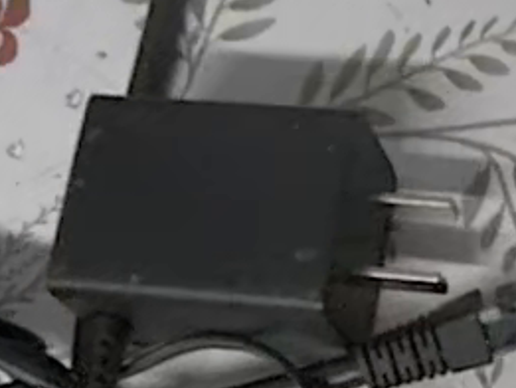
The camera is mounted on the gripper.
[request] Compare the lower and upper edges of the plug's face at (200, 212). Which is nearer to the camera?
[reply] the lower edge
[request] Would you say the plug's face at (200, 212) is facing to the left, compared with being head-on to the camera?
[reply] yes
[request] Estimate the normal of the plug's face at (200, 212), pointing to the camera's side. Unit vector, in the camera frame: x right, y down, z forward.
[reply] (-0.35, -0.35, -0.87)
